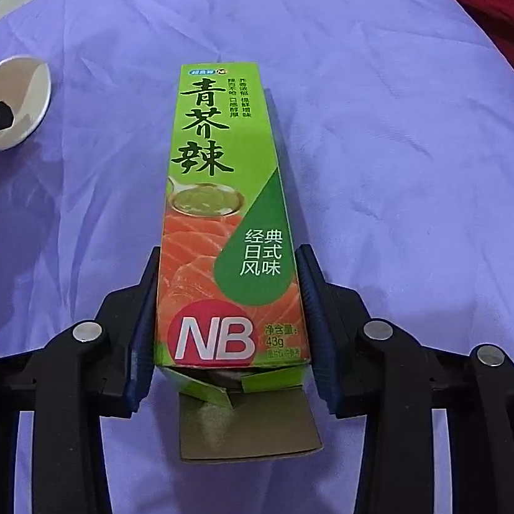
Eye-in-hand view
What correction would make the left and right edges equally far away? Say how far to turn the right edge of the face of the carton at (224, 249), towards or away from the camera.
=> 0°
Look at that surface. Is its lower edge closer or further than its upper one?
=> Closer
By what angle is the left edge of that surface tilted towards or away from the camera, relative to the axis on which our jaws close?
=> Towards by 1°
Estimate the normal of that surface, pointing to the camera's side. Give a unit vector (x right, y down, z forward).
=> x=0.06, y=-0.54, z=-0.84
